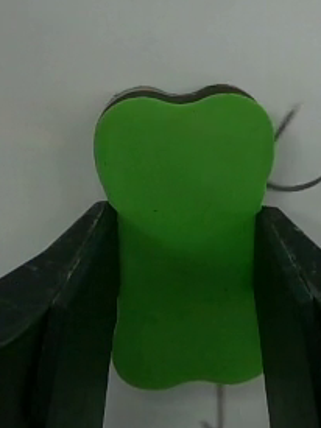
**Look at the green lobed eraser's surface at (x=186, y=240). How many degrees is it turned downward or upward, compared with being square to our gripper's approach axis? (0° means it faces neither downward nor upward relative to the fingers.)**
40 degrees upward

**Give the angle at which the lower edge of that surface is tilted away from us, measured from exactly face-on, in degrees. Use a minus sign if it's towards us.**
20

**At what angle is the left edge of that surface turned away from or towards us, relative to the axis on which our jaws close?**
2 degrees towards us

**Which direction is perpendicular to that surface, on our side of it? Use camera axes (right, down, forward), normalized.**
x=-0.01, y=0.30, z=-0.95

